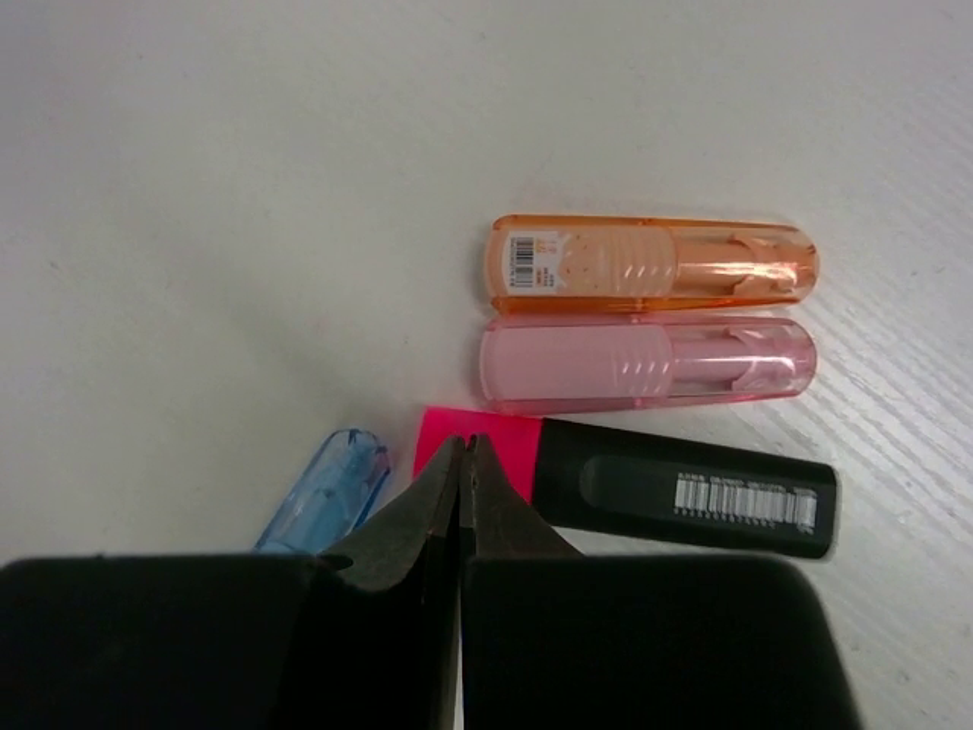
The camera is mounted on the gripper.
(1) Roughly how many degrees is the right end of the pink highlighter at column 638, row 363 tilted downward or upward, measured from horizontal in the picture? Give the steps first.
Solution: Ends: right column 815, row 355; left column 480, row 370
Result: Up by 3 degrees
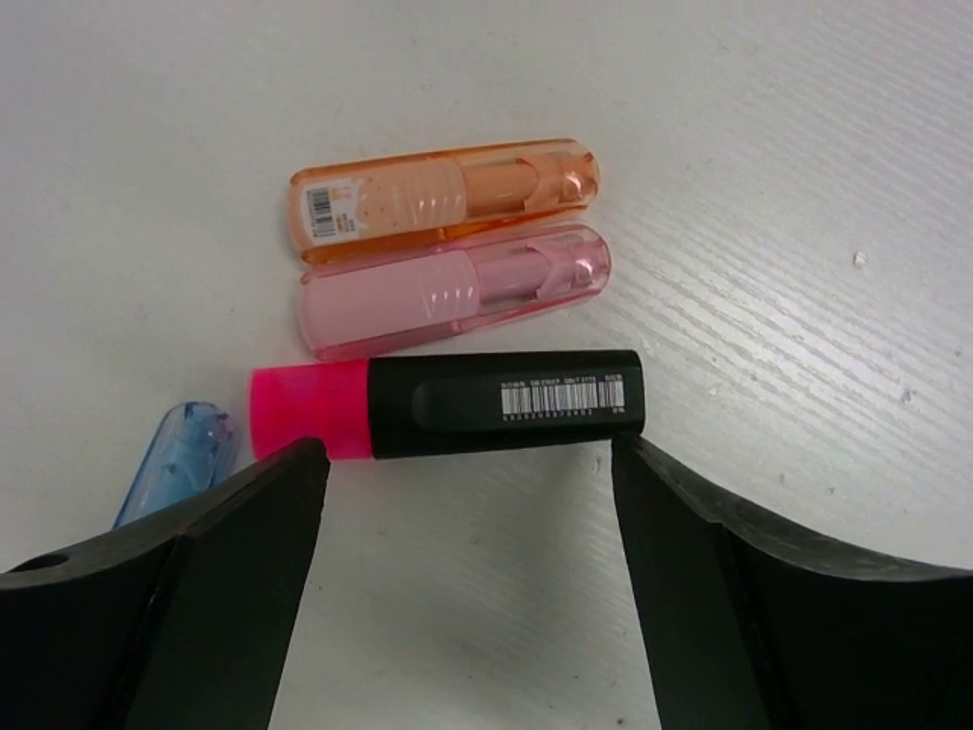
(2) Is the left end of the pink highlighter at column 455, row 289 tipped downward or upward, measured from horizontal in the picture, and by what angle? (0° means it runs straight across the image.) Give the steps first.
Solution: Ends: left column 301, row 328; right column 608, row 250
Result: Down by 14 degrees
